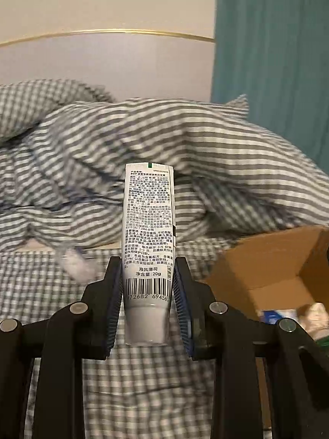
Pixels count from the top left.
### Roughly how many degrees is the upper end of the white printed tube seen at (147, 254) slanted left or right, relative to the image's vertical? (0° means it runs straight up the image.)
0 degrees

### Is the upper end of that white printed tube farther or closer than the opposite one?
farther

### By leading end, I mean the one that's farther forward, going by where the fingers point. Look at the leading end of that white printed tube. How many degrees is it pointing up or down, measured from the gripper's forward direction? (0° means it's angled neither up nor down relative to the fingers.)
42 degrees up

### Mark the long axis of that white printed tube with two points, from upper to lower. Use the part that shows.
(147, 162) and (146, 345)

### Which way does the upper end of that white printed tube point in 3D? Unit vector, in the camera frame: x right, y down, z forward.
x=-0.03, y=-0.87, z=0.49

